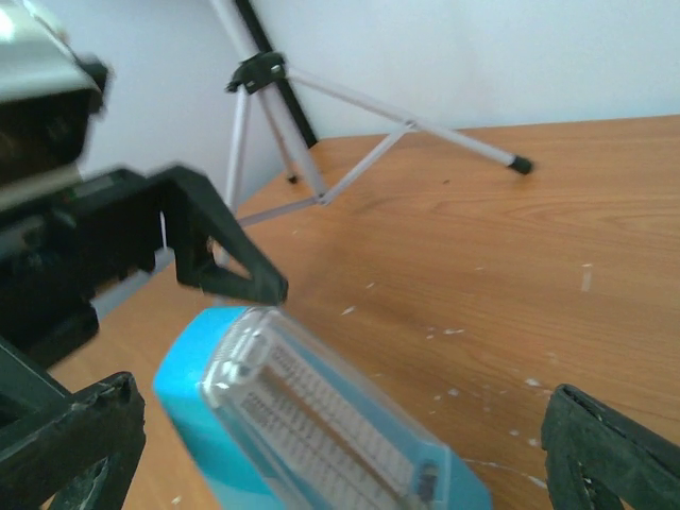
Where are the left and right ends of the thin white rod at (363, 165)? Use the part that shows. (322, 203) and (407, 125)
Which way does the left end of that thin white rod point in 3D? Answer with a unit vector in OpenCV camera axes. (-0.68, 0.56, 0.48)
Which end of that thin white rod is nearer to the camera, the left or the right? right
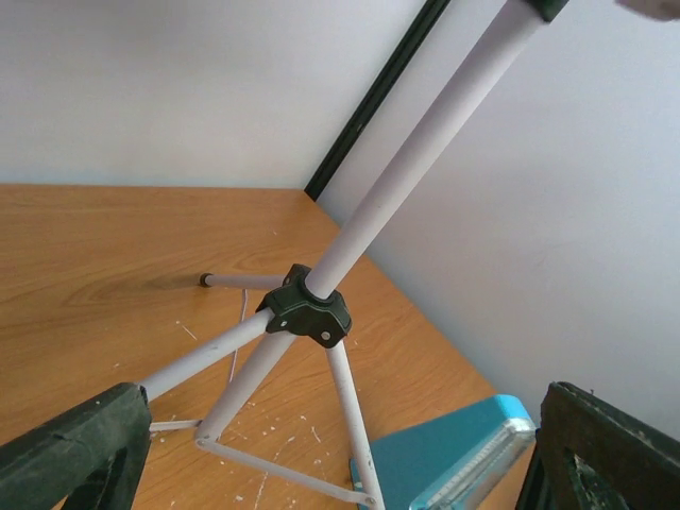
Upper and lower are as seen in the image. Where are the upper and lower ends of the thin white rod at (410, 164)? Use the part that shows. (530, 6) and (312, 292)
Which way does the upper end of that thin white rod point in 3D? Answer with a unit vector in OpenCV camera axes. (0.55, -0.72, -0.43)
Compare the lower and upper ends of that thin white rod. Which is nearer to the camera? upper
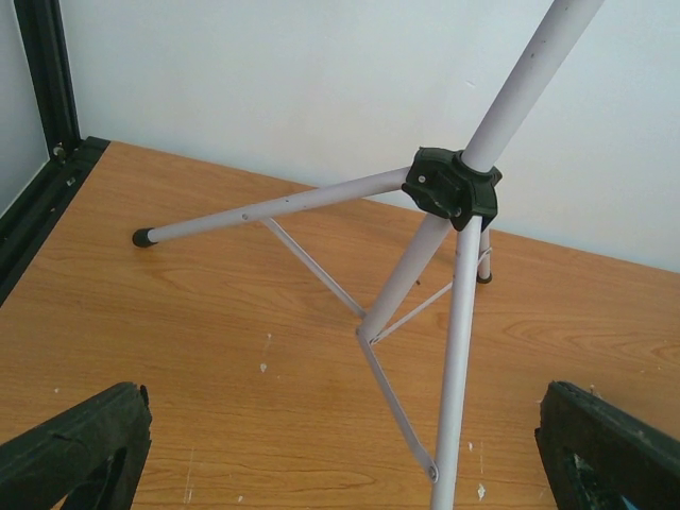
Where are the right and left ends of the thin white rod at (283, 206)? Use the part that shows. (411, 177) and (148, 237)
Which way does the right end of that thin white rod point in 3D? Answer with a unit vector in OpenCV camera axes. (0.82, -0.10, -0.56)
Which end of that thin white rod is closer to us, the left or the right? right
